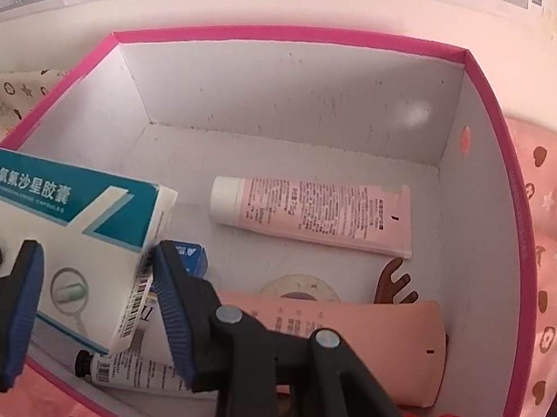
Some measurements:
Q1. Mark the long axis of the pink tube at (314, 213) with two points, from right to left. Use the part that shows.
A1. (416, 226) and (210, 198)

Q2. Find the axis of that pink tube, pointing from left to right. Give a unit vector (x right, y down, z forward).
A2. x=0.99, y=0.14, z=0.05

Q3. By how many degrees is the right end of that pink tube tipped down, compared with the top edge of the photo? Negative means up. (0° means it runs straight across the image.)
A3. 8

